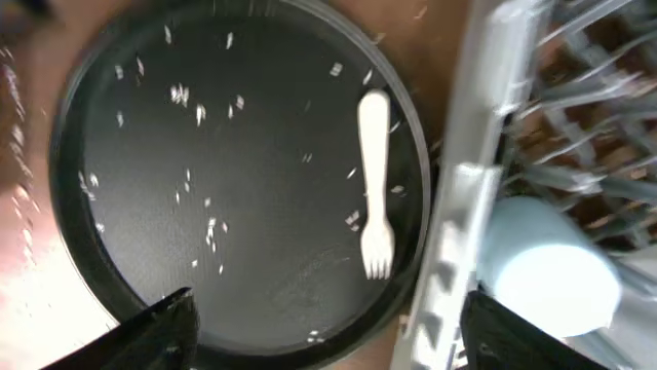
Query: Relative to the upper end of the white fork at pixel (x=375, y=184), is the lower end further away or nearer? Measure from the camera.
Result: further away
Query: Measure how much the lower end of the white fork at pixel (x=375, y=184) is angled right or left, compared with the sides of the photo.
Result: 2° right
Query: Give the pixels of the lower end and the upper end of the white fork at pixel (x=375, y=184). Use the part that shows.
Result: (x=379, y=278) and (x=371, y=90)
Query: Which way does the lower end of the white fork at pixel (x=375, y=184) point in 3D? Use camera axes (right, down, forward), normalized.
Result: [0.06, 0.99, 0.15]
